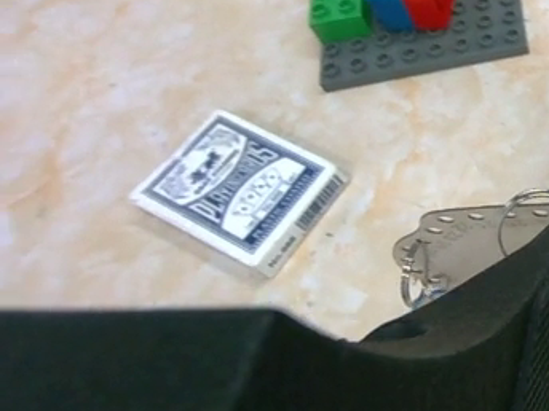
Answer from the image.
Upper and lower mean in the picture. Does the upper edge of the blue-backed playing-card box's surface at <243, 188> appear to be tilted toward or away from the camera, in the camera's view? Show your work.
Normal (right, down, forward): (-0.45, -0.44, -0.78)
Result: Away from the camera
